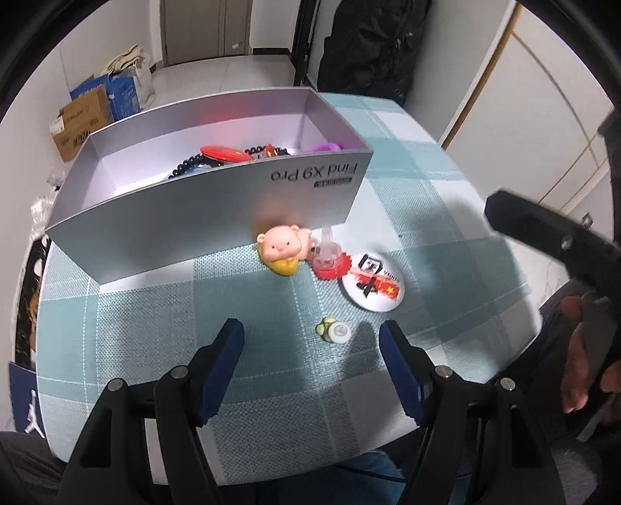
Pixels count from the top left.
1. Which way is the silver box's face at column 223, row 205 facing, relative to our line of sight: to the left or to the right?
to the right
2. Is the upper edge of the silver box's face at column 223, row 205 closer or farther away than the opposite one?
closer
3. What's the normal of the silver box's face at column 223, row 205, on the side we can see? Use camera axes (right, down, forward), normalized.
[0.35, 0.81, -0.46]
